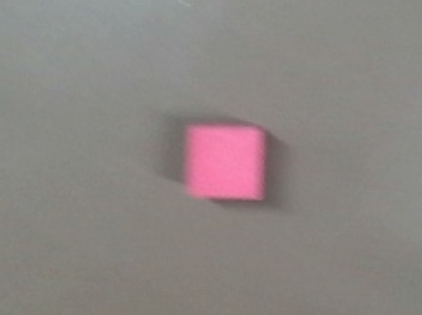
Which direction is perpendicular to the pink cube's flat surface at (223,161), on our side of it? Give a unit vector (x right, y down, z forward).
x=-0.13, y=0.06, z=-0.99
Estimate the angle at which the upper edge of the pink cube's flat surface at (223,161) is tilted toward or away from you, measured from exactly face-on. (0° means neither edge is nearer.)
Toward me by 4 deg
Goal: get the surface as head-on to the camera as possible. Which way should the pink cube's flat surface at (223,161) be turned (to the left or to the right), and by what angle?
Turn it to the right by 7 deg
